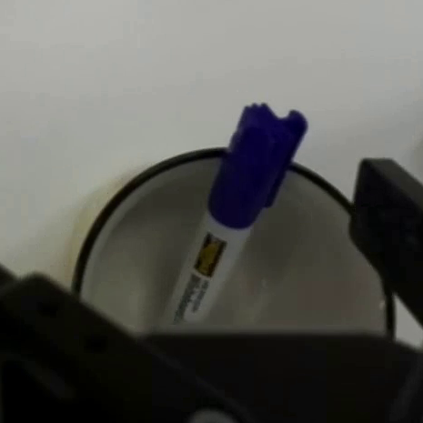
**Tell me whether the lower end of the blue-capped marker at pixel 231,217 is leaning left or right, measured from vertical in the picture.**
left

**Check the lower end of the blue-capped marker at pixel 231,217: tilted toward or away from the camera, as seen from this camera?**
away from the camera

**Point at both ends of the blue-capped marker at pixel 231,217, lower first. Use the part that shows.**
176,330 and 285,106

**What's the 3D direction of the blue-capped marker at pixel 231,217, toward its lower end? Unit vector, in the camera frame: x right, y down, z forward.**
[-0.30, 0.66, 0.68]

